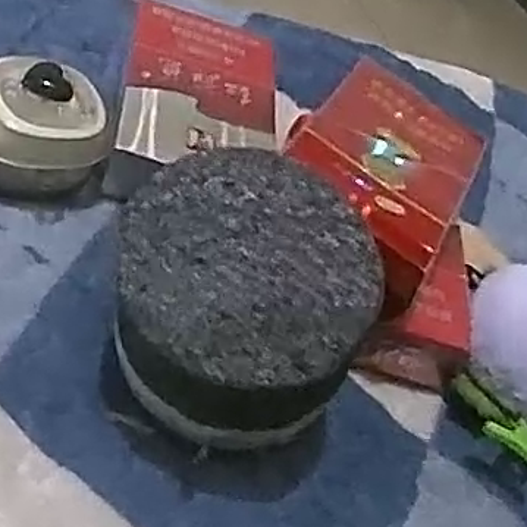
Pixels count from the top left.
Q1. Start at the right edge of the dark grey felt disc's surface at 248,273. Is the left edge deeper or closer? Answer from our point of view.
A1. Closer

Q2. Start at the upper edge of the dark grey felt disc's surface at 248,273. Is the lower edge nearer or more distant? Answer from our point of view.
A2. Nearer

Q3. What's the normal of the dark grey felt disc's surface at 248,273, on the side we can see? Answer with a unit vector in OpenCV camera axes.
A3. (0.22, -0.49, -0.85)

